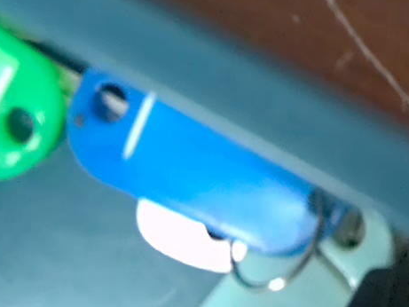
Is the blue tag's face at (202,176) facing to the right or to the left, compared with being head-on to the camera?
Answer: Left
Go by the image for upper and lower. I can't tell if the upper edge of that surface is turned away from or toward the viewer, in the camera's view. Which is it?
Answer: Toward
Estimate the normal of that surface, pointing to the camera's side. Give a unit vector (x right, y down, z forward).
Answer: x=-0.30, y=0.21, z=-0.93
